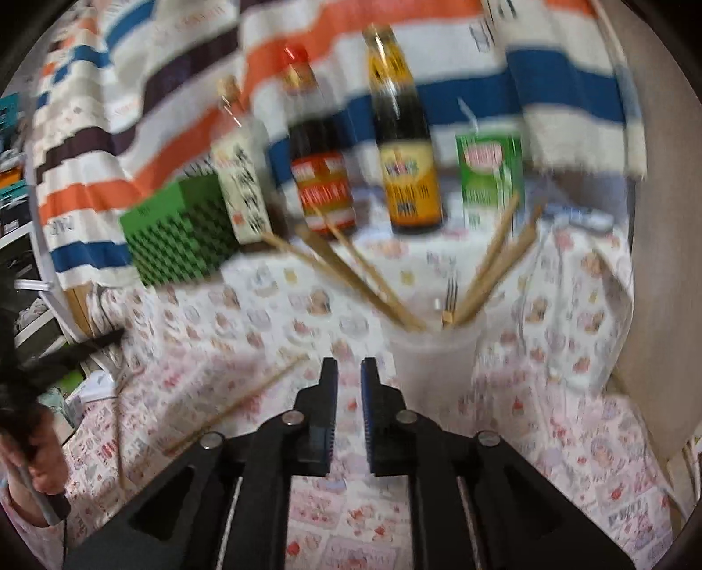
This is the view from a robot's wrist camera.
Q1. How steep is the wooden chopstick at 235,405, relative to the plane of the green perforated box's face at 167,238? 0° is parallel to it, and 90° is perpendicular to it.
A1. 61 degrees

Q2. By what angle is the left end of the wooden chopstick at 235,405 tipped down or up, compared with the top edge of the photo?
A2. down by 35 degrees

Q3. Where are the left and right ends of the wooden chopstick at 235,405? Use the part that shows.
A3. 164,454 and 307,354

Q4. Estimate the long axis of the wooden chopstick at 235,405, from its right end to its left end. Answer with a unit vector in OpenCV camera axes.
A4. x=-0.64, y=0.40, z=-0.65

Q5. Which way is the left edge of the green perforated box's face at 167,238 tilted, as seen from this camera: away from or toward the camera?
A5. away from the camera

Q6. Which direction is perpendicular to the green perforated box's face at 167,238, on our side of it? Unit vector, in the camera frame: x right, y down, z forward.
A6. x=-0.19, y=0.48, z=-0.86

